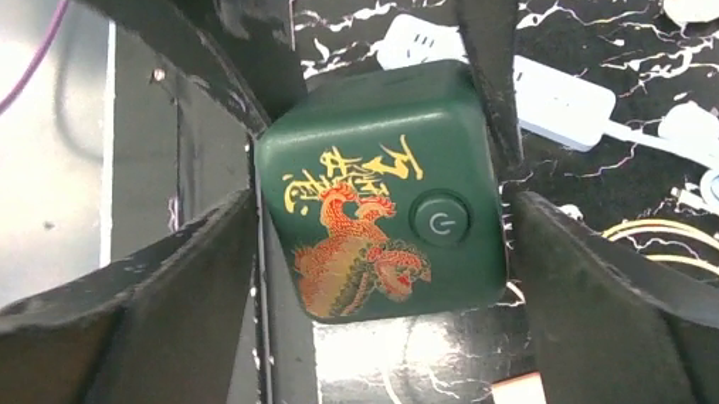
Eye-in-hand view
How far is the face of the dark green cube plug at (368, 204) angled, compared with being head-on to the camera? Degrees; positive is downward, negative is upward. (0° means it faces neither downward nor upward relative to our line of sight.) 24
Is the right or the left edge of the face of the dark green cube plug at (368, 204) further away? Left
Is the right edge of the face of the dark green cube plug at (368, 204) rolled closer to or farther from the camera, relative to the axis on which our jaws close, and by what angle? 7° closer
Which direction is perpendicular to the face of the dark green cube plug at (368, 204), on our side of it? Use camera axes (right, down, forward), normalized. x=-0.18, y=0.40, z=-0.90
